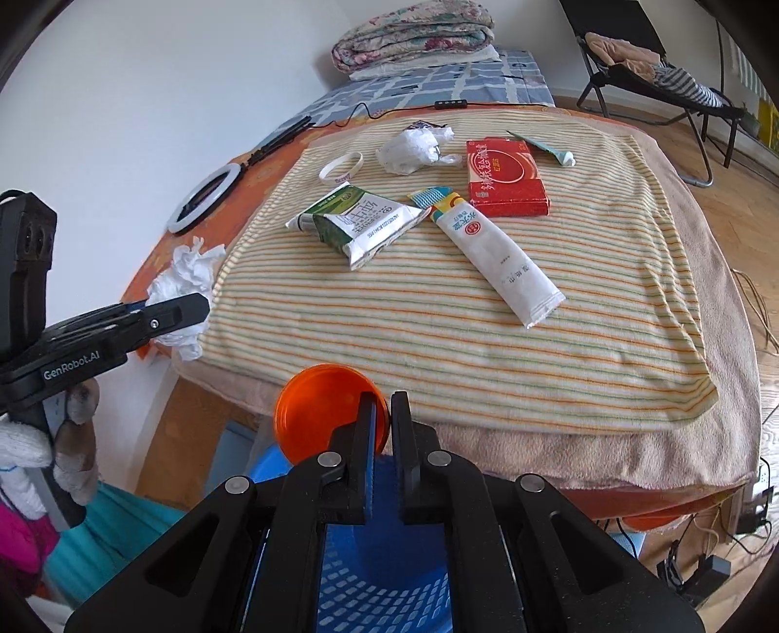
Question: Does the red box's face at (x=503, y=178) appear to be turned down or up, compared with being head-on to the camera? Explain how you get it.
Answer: Normal (right, down, forward): (-0.29, -0.49, -0.82)
Result: up

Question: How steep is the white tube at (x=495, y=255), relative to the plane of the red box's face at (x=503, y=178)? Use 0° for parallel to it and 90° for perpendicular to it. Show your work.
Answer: Ends: upper (x=439, y=199); lower (x=547, y=315)
Axis, lower to upper (right, down, forward): (-0.38, -0.73, 0.57)
Other normal: (-0.29, -0.49, -0.82)
Result: 0 degrees

